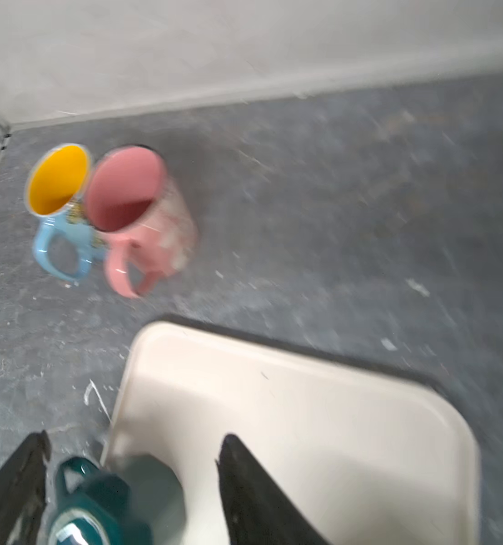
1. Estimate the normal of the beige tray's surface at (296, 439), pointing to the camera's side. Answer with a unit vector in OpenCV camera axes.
(-0.10, -0.34, -0.94)
